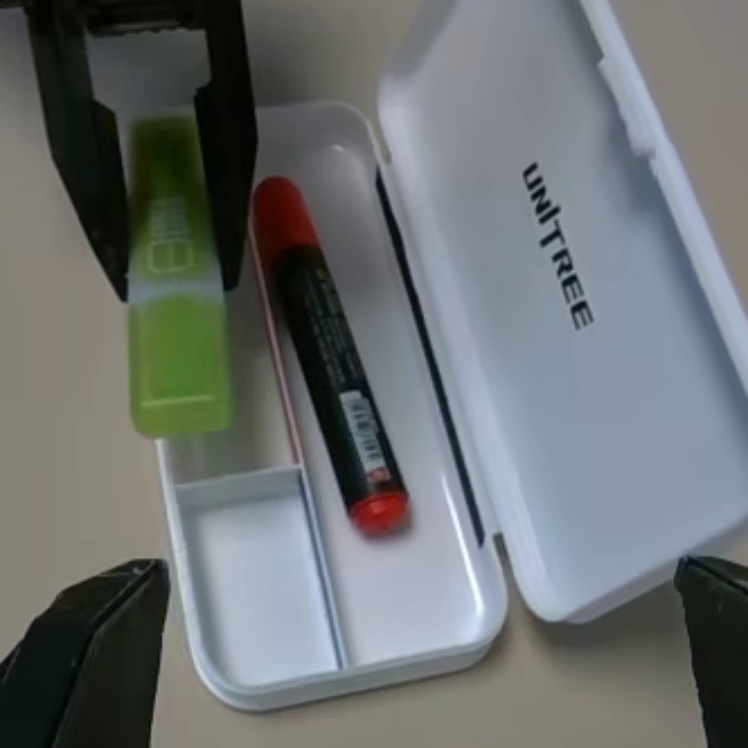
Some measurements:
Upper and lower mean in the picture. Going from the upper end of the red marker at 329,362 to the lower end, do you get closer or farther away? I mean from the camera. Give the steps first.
Ends: lower 387,532; upper 267,179
Axis, upper to lower (right, down, forward): x=0.30, y=0.82, z=-0.49
Result: closer
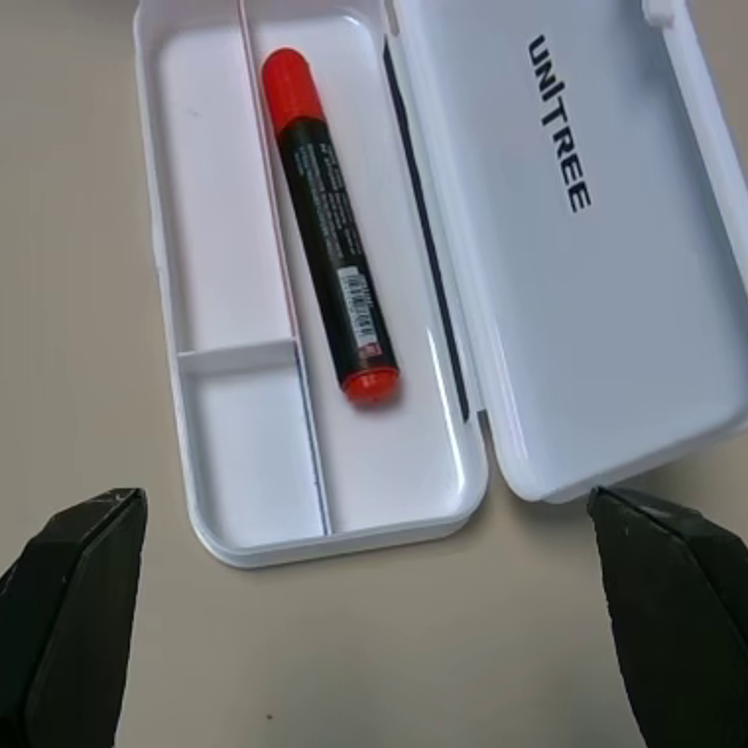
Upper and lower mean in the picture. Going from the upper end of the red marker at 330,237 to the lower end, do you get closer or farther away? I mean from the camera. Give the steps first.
Ends: lower 375,404; upper 279,50
Axis, upper to lower (right, down, forward): x=0.25, y=0.91, z=-0.34
Result: closer
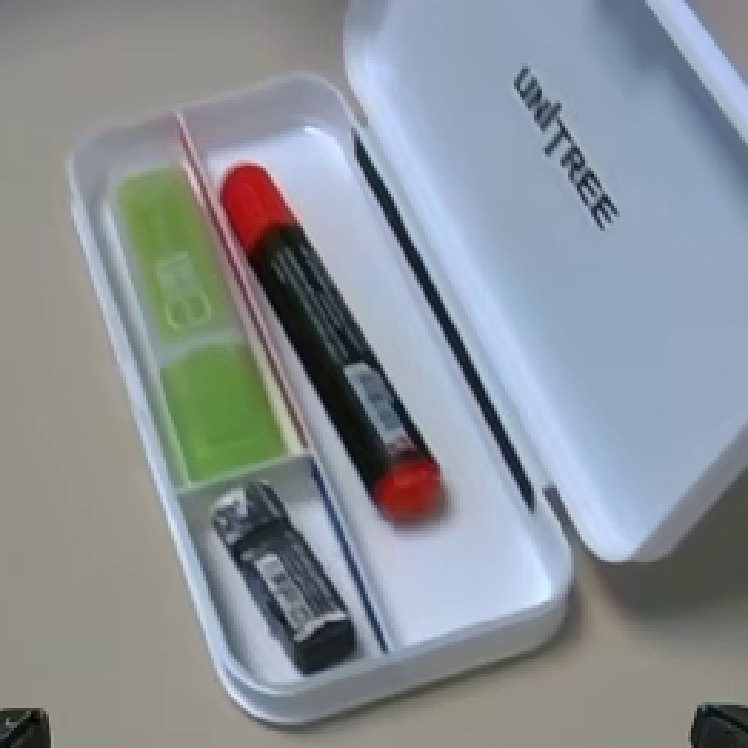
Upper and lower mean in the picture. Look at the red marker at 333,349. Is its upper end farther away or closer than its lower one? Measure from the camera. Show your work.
Ends: upper 235,168; lower 423,517
Axis, lower to upper (right, down, forward): x=-0.40, y=-0.69, z=0.61
Result: farther away
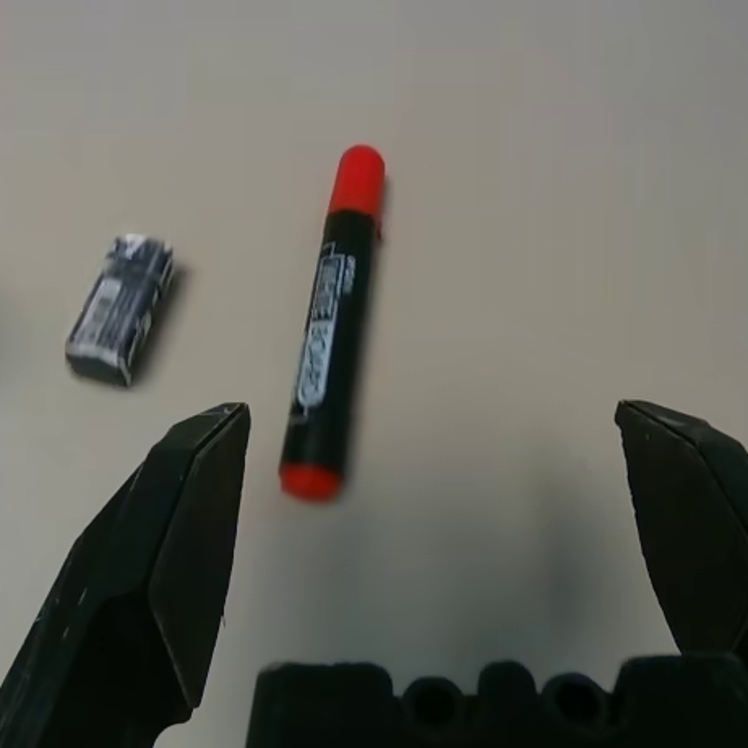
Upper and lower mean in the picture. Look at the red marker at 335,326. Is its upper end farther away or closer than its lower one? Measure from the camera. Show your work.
Ends: upper 366,146; lower 305,499
Axis, lower to upper (right, down, forward): x=0.13, y=-0.90, z=0.42
Result: farther away
